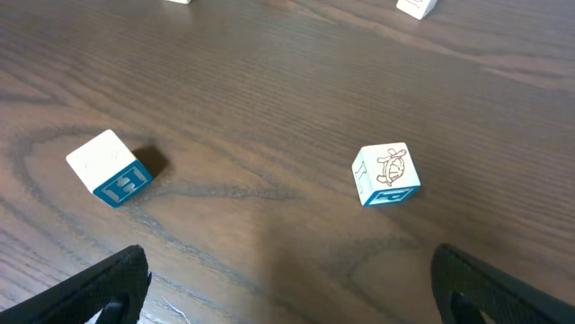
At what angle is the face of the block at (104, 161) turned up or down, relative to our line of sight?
29 degrees up

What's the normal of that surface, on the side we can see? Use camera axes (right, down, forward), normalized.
(0.09, -0.44, -0.89)

